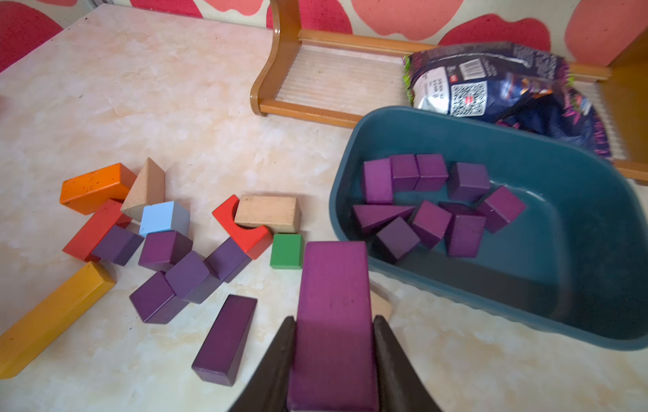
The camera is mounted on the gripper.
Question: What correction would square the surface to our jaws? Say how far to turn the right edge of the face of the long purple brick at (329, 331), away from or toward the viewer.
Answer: turn it 2° away from the viewer

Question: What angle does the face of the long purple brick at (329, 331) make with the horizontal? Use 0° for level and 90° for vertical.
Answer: 13°

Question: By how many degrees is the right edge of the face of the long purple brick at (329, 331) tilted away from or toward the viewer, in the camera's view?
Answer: 2° toward the viewer

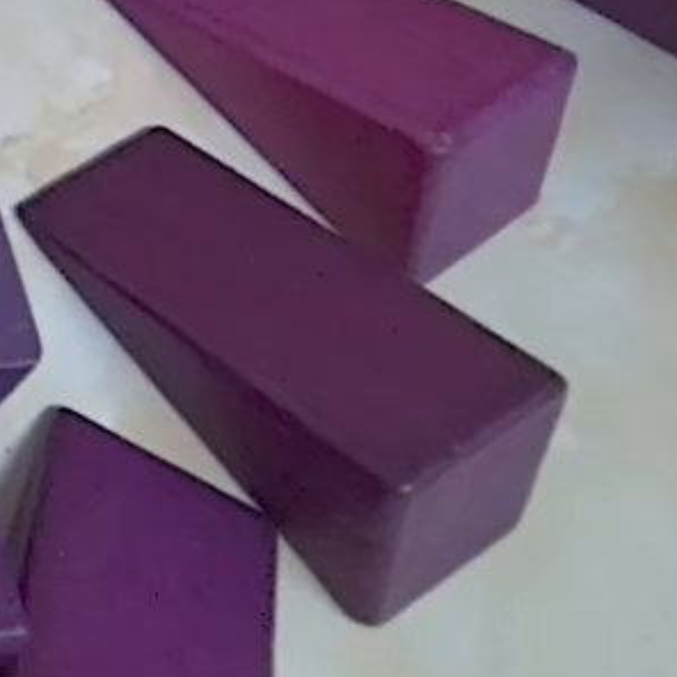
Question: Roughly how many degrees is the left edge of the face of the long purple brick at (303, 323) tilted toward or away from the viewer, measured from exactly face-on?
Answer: 7° toward the viewer

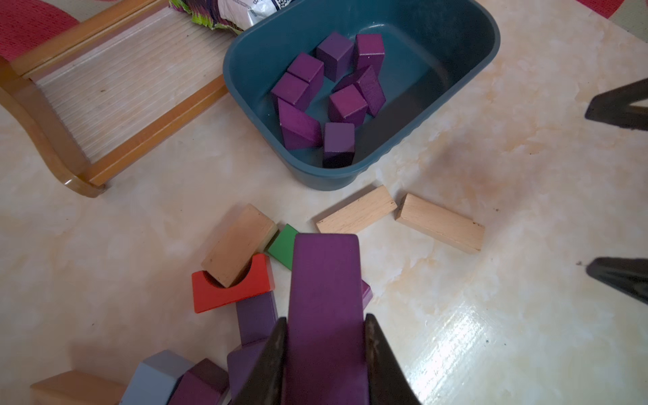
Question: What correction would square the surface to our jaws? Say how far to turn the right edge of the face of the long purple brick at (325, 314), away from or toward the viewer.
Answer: turn it 1° away from the viewer

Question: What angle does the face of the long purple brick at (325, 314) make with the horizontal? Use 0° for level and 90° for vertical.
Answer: 8°

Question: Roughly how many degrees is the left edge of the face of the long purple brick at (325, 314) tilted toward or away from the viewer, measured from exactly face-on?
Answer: 0°

